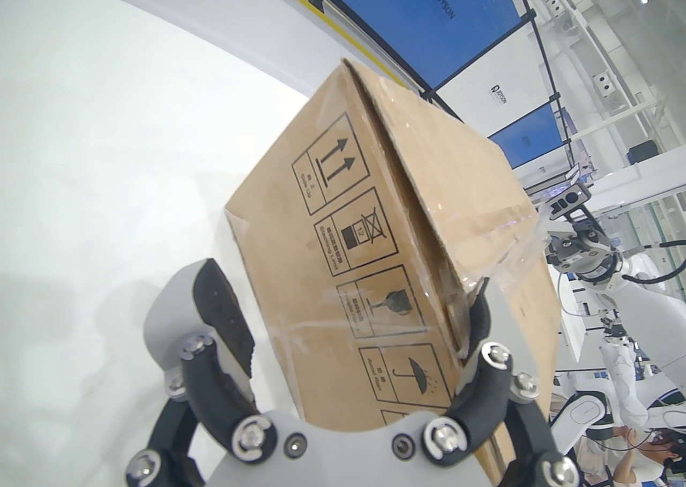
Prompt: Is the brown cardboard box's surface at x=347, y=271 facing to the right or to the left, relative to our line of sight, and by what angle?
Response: To the left by 40°

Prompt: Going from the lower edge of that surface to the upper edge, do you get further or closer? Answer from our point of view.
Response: Closer

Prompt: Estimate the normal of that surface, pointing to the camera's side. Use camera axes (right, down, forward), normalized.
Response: [-0.64, 0.14, -0.75]

